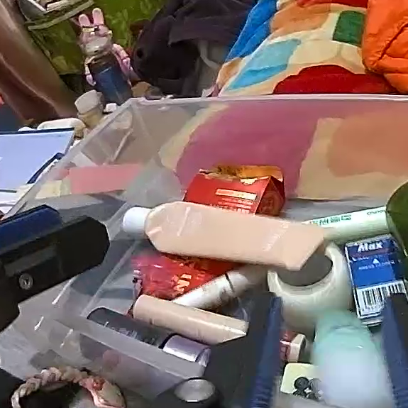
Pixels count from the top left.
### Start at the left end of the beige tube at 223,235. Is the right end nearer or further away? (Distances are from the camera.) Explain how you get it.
Ends: right 324,251; left 123,217
Axis, left to right (right, down, forward): x=0.72, y=0.08, z=-0.69
Result: Nearer

